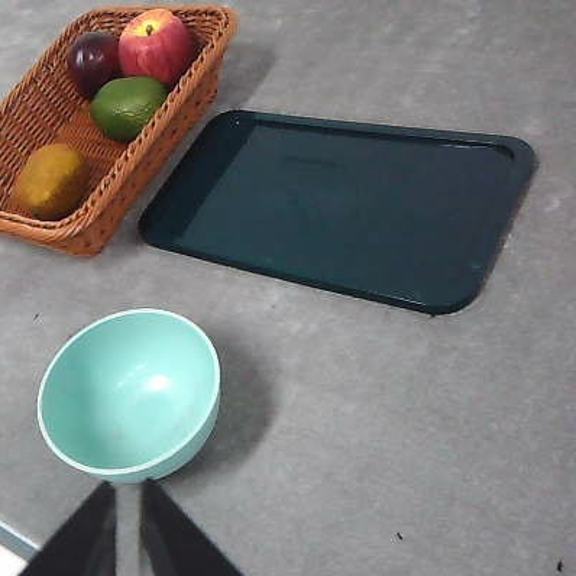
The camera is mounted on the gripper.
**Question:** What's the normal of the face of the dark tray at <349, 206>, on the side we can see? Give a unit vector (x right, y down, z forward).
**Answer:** x=-0.14, y=-0.62, z=-0.77

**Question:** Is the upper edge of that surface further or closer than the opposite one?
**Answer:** further

